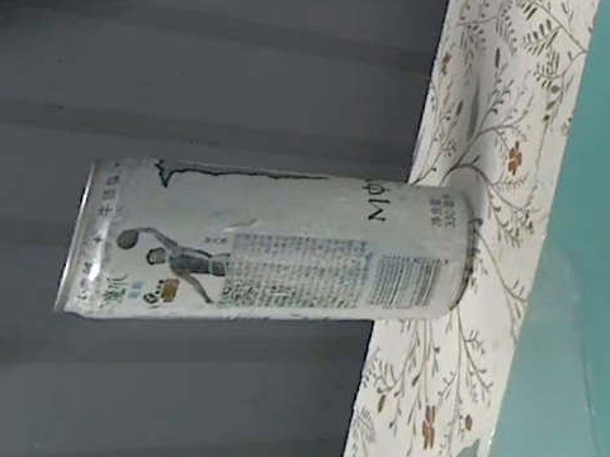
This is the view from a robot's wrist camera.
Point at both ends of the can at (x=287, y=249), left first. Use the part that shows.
(x=72, y=236) and (x=468, y=260)
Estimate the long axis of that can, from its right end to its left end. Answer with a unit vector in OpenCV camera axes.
(-0.97, -0.14, -0.18)
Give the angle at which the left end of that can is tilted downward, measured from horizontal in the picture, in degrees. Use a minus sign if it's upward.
-3
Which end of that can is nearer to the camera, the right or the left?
The left end.
